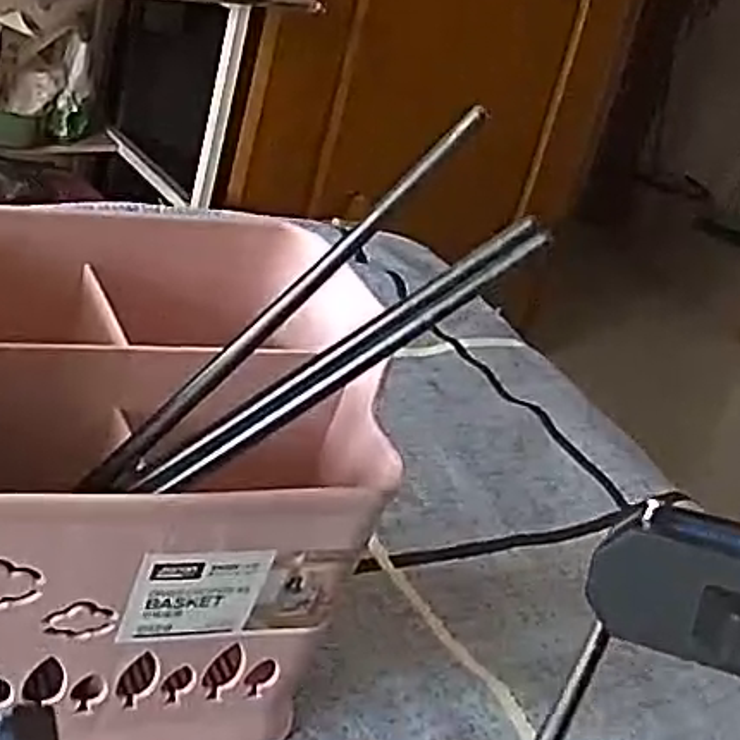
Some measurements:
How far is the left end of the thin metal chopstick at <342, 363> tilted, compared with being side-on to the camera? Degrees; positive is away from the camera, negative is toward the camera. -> 16
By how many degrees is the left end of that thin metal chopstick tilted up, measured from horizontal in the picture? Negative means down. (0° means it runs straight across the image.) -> -34
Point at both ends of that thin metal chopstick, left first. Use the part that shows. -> <137, 496> and <543, 227>
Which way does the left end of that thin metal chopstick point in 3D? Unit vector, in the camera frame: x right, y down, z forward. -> (-0.82, 0.52, 0.25)
